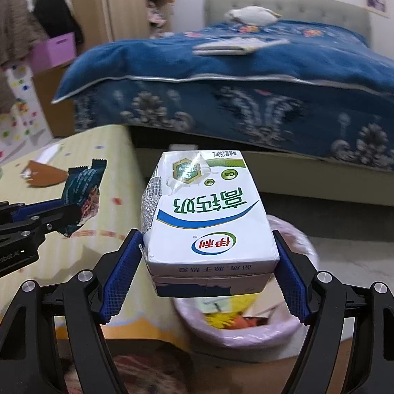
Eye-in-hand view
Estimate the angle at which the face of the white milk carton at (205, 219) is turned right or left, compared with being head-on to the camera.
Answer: Left by 1 degree.
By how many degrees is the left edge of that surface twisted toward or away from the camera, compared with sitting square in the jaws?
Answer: Away by 1 degree.
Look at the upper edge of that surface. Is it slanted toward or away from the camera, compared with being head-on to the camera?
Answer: Away.
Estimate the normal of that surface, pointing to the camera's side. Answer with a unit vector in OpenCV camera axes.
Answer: x=-0.03, y=-0.76, z=-0.65
